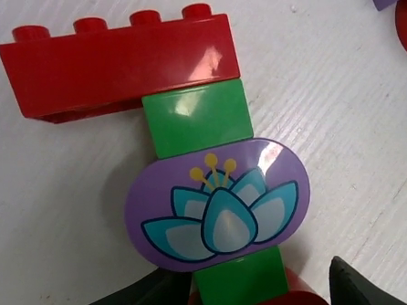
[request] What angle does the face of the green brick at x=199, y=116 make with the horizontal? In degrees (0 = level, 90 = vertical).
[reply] 8°
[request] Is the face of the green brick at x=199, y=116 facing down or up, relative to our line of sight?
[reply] up
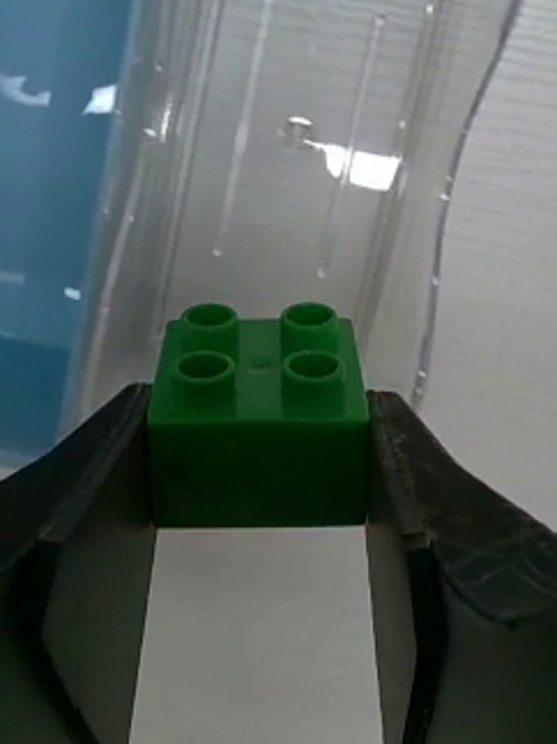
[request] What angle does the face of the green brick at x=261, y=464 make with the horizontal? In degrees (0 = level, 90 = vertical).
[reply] 13°
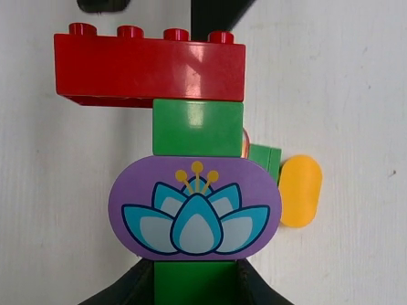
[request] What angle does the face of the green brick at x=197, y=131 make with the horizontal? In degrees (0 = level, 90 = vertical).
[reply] 11°
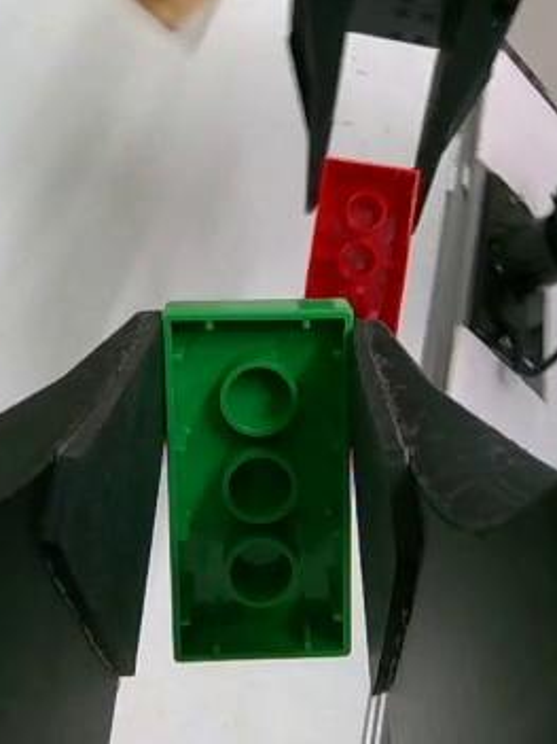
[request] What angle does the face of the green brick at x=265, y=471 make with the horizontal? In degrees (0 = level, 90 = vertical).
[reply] 49°
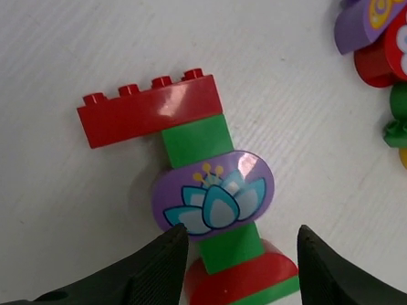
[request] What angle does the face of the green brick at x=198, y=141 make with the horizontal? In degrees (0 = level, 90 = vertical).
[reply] 1°
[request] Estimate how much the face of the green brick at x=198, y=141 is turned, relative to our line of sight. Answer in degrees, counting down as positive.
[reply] 0
